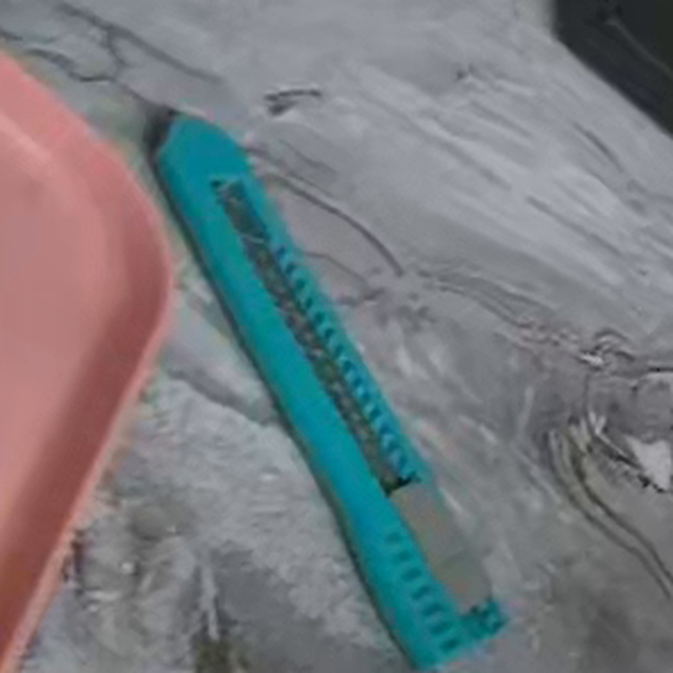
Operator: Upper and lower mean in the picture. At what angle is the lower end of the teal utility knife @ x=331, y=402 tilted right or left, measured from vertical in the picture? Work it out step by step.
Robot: Ends: lower x=468, y=652; upper x=174, y=116
Result: 29° right
